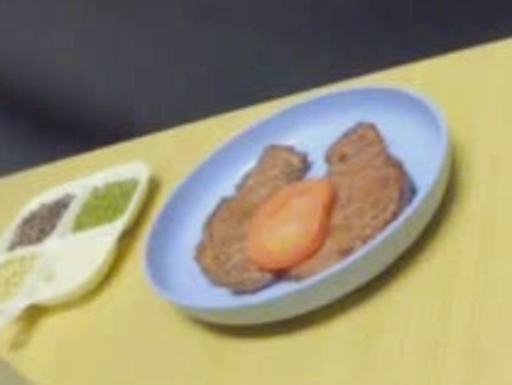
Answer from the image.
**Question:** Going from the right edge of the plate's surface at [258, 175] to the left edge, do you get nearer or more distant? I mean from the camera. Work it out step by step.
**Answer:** Normal (right, down, forward): (-0.49, -0.71, -0.50)
Result: More distant

